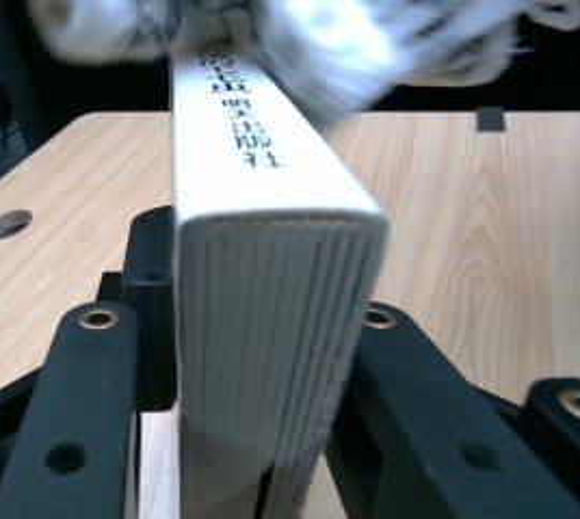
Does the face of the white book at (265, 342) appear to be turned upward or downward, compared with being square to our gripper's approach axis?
down
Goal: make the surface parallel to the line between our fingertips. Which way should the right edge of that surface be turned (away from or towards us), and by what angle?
turn it 1° away from us
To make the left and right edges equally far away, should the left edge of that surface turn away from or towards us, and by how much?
turn it 10° away from us
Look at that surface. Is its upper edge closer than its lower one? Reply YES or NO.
YES
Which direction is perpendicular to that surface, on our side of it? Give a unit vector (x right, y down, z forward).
(0.18, 0.53, -0.83)
